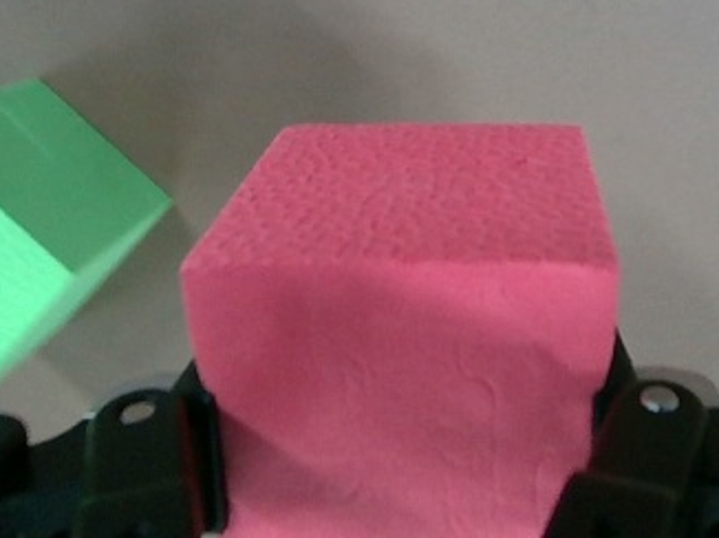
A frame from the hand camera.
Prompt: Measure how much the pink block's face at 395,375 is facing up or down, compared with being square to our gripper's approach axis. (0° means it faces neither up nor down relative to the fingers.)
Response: 5° down

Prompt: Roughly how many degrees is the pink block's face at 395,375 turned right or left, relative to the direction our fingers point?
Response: 1° left

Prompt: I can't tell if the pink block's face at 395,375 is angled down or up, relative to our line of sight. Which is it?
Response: Down

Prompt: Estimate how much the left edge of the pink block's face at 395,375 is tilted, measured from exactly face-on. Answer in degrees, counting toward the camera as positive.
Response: -6

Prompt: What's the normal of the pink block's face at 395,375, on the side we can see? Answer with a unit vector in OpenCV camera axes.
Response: (-0.13, 0.47, -0.87)

